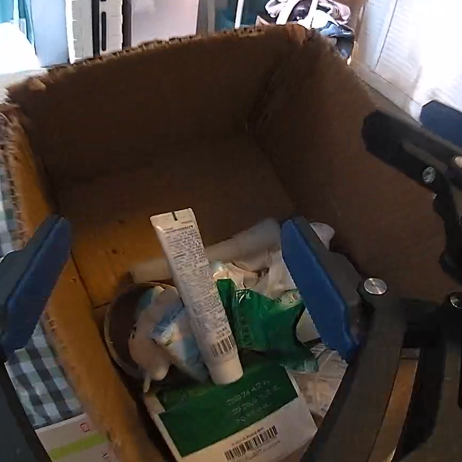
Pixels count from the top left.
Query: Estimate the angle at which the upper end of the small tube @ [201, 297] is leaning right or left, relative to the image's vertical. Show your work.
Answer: Ends: upper [170, 210]; lower [232, 382]
Result: left by 20 deg
